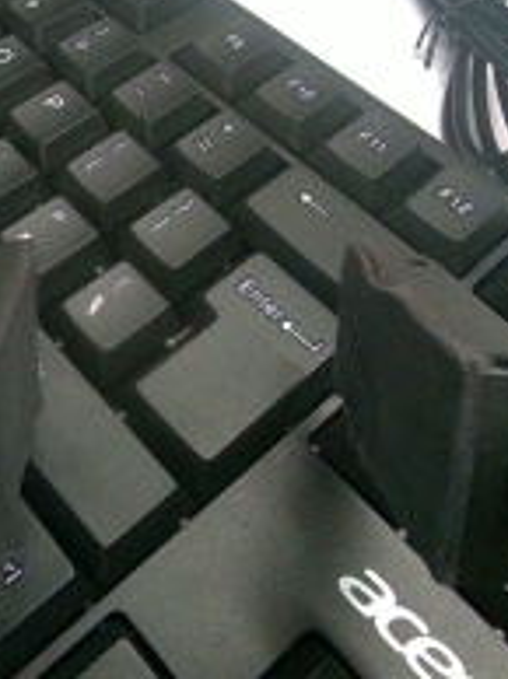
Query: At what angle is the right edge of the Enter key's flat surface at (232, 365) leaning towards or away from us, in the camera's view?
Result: 7° away from us
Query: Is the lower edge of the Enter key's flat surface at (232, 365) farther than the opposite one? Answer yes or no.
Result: No
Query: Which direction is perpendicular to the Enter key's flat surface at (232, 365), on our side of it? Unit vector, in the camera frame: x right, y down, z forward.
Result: x=0.13, y=-0.44, z=-0.89
